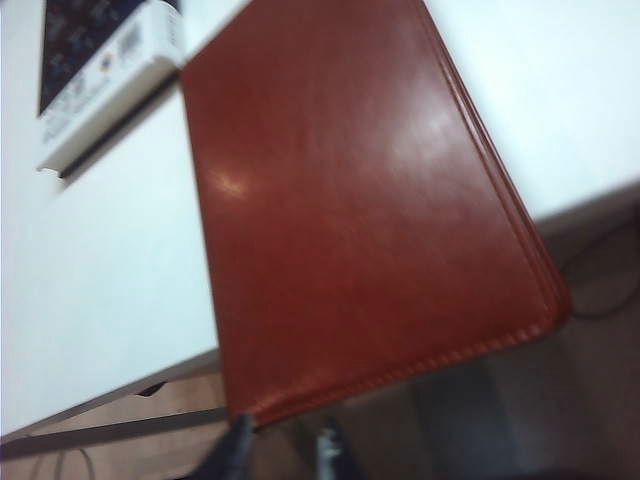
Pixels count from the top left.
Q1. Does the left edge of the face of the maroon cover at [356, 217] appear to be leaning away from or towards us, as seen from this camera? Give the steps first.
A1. Normal (right, down, forward): [-0.61, -0.19, -0.77]
Result: Away

